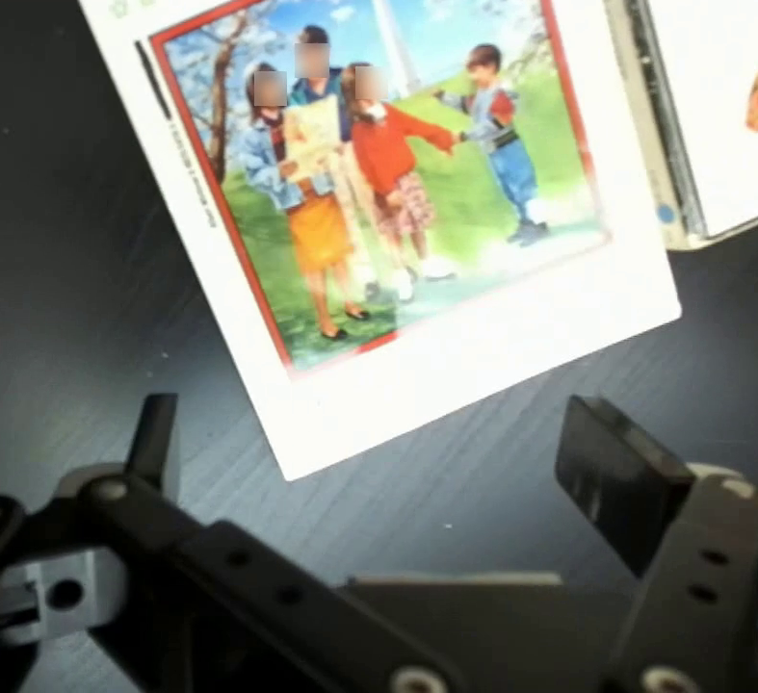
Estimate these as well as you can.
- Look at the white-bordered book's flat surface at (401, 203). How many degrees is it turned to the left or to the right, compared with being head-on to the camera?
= to the right by 19°
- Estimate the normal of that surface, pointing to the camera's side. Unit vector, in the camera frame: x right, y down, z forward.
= x=0.30, y=0.21, z=-0.93
